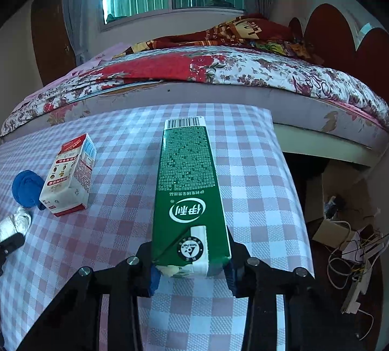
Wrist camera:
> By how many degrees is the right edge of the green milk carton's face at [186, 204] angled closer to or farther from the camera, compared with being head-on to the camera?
6 deg closer.
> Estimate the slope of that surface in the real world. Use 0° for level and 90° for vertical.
3 deg.
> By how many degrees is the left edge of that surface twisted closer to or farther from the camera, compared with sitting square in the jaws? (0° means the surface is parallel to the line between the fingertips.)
4 deg farther.
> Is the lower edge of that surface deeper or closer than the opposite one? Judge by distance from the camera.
Closer.
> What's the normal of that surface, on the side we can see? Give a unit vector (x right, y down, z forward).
x=-0.05, y=-0.64, z=-0.77
